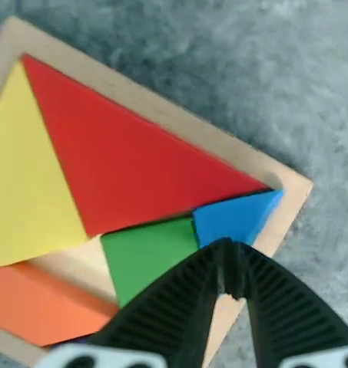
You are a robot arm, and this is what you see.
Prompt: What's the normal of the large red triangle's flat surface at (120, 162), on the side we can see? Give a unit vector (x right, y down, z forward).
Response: x=-0.24, y=0.16, z=-0.96

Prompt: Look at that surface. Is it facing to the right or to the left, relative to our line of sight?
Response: To the left

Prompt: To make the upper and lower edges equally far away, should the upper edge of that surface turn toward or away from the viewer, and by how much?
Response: Turn it away from the viewer by 7 degrees

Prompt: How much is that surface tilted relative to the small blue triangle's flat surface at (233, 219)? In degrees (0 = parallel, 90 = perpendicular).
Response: 5 degrees

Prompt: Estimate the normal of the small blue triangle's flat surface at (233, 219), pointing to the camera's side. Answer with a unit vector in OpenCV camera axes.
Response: x=-0.18, y=0.21, z=-0.96

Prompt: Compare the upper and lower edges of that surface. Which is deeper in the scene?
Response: The lower edge

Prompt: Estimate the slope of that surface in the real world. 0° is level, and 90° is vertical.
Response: 5 degrees

